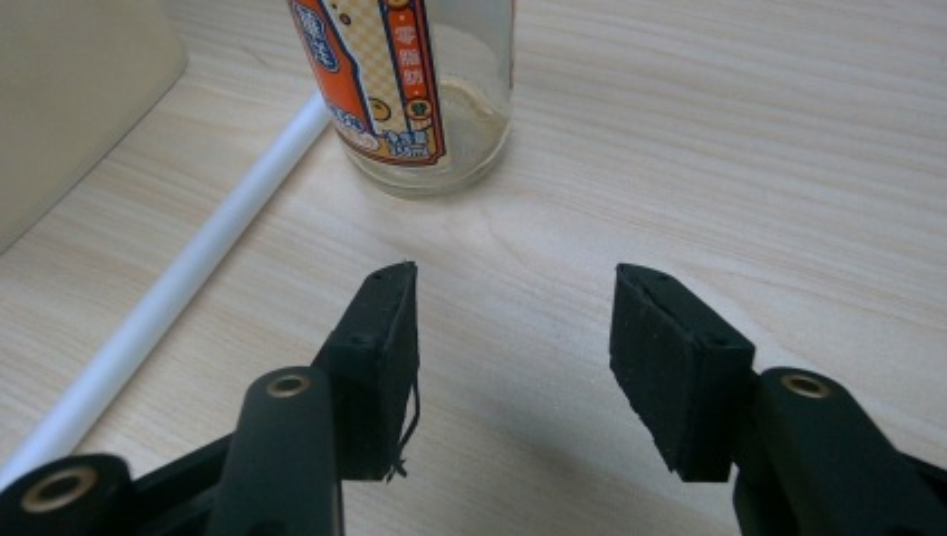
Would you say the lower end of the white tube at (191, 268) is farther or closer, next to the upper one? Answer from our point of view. Closer
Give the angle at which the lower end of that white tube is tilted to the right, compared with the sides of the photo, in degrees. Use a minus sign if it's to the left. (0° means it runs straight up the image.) -39
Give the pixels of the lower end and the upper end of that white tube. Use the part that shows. (8, 490) and (326, 102)
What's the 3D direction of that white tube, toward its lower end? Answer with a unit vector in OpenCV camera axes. [-0.36, 0.79, -0.50]
